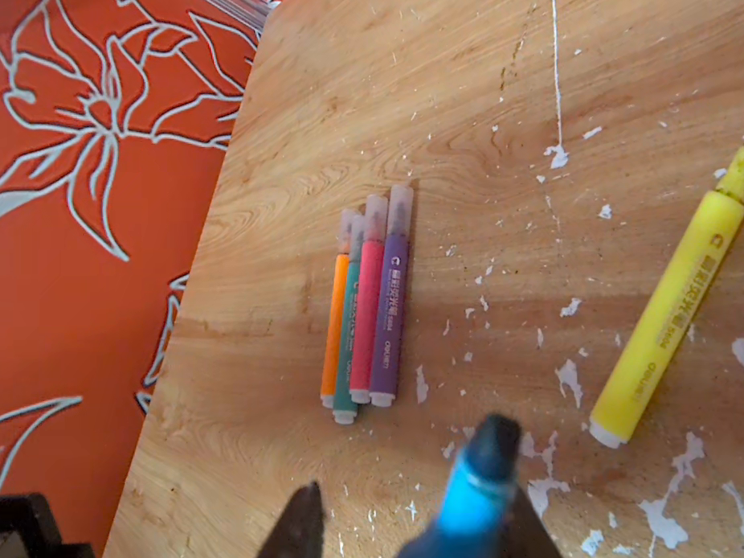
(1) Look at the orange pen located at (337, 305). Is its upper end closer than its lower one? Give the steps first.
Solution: Ends: upper (347, 209); lower (327, 407)
Axis, lower to upper (right, down, forward): (0.07, -0.91, 0.41)
Result: No.
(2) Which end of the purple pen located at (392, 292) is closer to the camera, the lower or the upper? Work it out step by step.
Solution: Ends: upper (402, 185); lower (382, 406)
Axis, lower to upper (right, down, forward): (0.11, -0.93, 0.34)
Result: The lower end.
